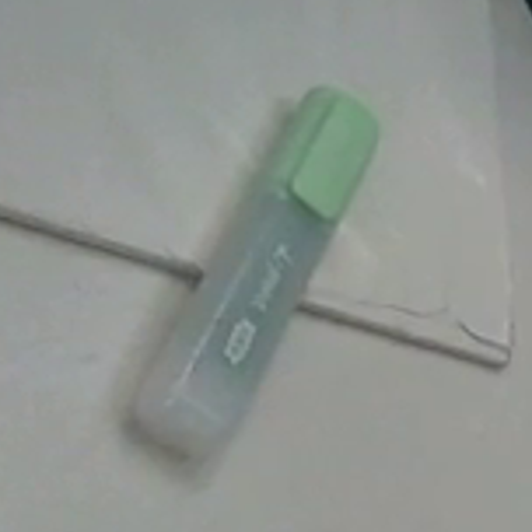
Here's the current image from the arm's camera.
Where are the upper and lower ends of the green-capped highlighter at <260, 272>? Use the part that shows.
<348, 96> and <171, 451>
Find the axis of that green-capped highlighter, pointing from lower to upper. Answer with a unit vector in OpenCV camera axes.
(0.37, -0.75, 0.55)
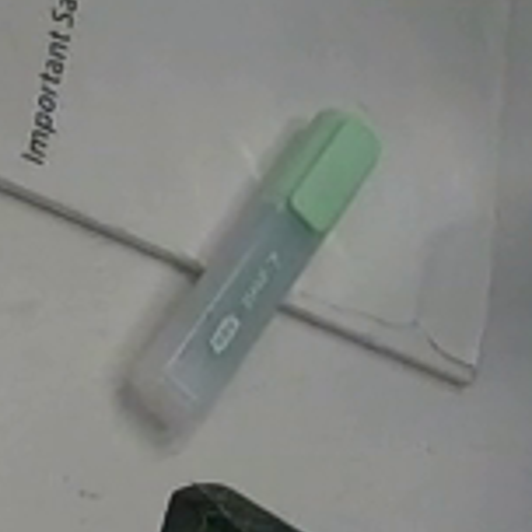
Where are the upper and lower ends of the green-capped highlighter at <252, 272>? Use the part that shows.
<358, 118> and <151, 419>
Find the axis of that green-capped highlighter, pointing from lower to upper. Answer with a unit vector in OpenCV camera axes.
(0.46, -0.70, 0.54)
